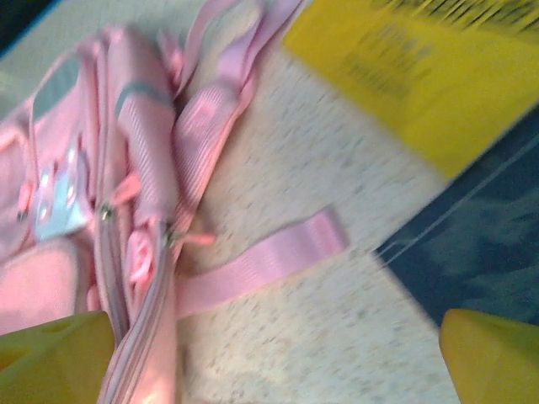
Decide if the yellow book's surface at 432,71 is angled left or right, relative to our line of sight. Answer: left
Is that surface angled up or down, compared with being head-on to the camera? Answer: up
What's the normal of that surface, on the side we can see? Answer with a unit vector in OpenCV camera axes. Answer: x=-0.59, y=-0.16, z=-0.79
